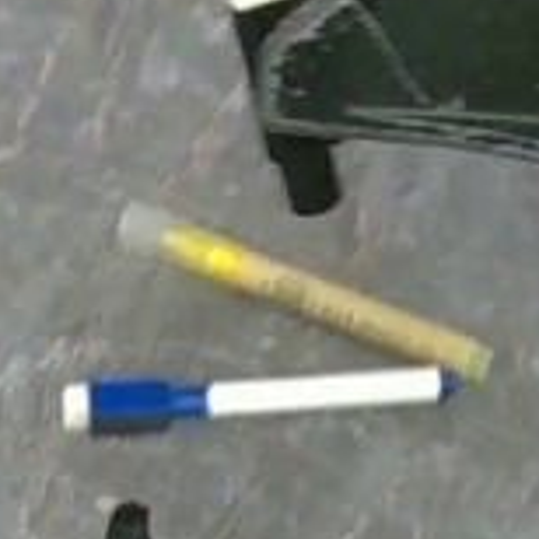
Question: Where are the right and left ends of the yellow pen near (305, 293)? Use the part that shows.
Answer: (489, 367) and (120, 220)

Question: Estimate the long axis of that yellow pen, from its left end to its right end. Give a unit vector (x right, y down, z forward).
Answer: x=0.91, y=0.36, z=-0.20

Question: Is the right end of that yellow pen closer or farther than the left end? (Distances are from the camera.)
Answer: closer

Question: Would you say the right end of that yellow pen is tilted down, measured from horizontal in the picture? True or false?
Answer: true

